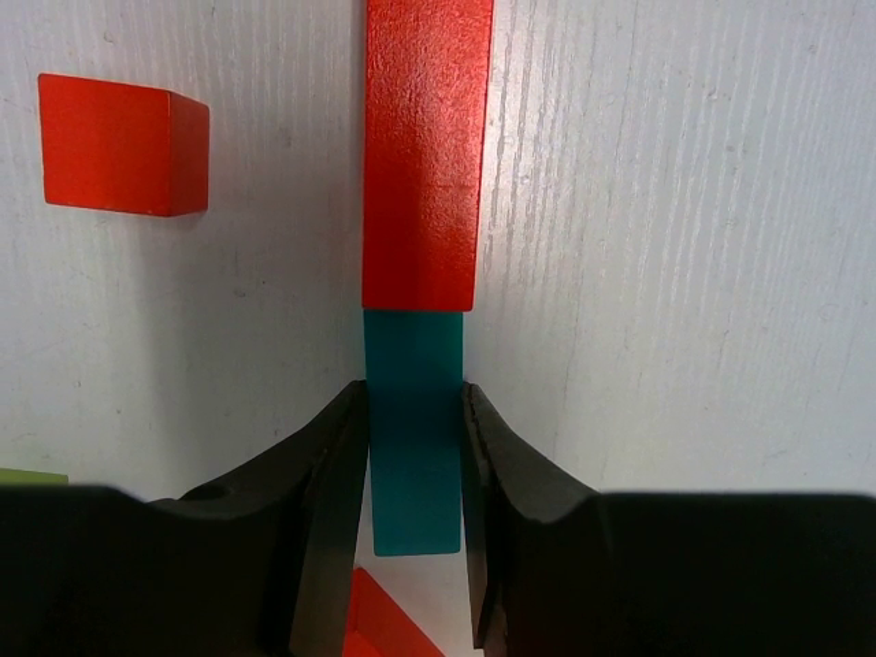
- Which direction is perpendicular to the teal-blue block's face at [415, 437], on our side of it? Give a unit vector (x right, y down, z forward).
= (0.07, 0.25, -0.97)
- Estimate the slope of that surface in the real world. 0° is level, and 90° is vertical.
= 2°.
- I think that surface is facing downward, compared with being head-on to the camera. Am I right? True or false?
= True.
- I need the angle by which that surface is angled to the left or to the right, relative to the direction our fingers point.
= To the right by 5°.
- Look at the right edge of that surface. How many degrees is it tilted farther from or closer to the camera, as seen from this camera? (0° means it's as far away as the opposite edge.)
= Farther from the camera by 2°.
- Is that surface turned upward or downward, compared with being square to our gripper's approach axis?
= Upward.
